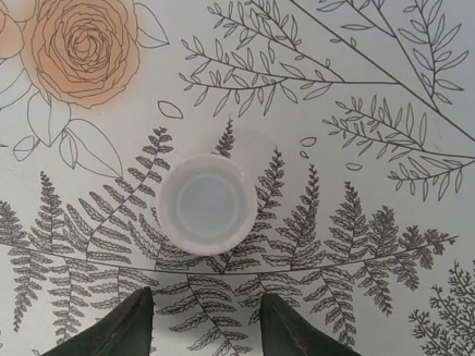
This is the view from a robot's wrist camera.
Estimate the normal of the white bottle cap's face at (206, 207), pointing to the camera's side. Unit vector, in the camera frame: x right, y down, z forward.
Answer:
x=0.02, y=0.02, z=-1.00
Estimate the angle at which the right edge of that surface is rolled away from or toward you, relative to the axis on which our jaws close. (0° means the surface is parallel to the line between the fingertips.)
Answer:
Toward me by 2°.
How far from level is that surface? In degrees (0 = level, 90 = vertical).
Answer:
3°.
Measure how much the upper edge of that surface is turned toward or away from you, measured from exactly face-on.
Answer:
Toward me by 5°.
